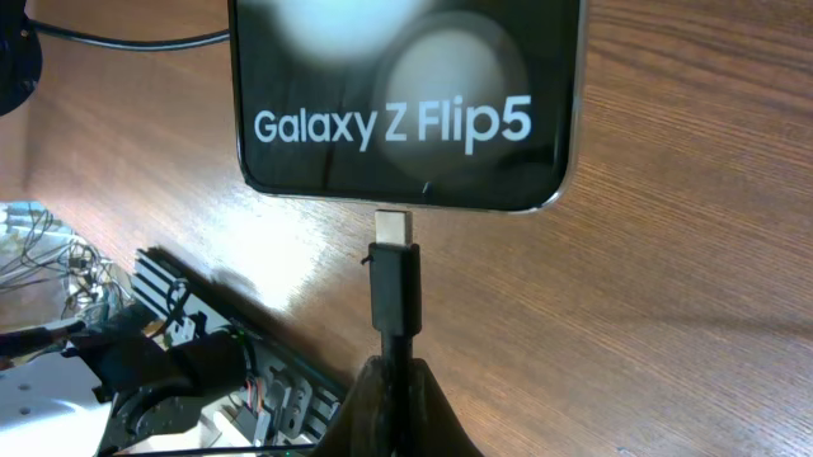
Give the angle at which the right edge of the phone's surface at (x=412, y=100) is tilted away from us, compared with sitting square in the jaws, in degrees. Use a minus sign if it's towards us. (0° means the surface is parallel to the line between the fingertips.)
-25

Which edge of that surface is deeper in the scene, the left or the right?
left

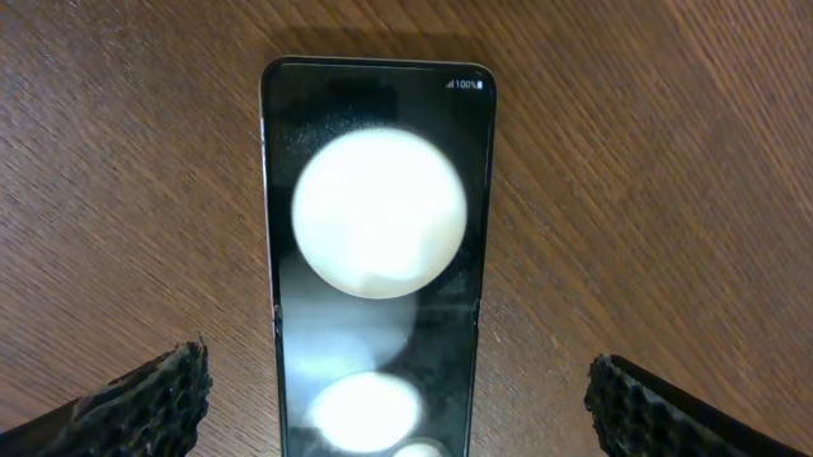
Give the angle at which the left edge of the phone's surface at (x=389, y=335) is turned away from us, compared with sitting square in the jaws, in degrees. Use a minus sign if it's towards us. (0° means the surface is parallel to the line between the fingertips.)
-7

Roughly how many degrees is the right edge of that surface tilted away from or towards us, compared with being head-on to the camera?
away by 6°

